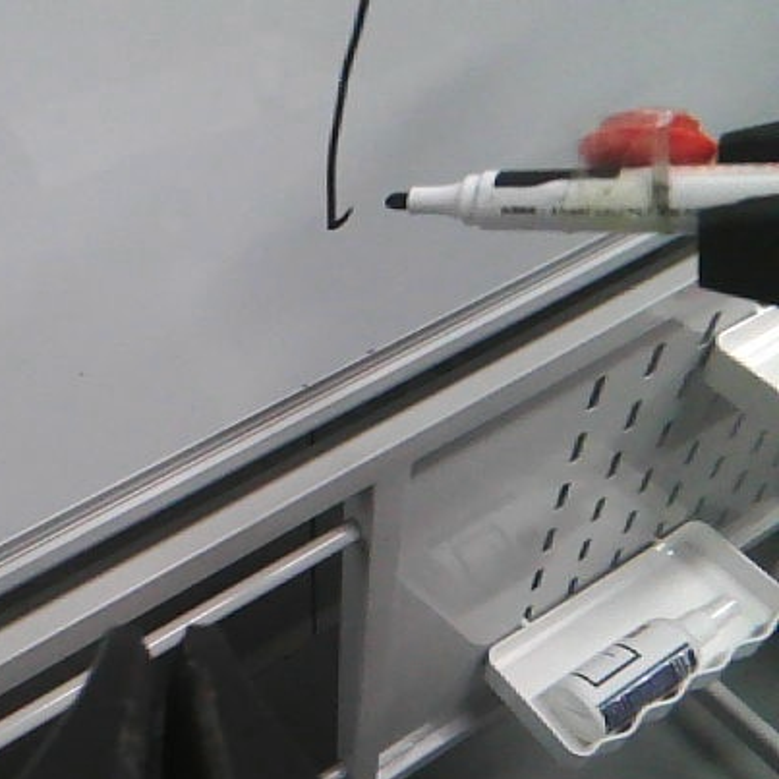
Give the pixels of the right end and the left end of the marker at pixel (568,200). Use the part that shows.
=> (777,198) and (385,202)
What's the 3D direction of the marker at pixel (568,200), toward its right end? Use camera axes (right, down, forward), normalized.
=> [0.87, 0.13, -0.48]
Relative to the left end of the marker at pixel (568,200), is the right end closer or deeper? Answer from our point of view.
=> Closer.
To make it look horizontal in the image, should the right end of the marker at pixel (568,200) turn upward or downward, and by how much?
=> 0 degrees.
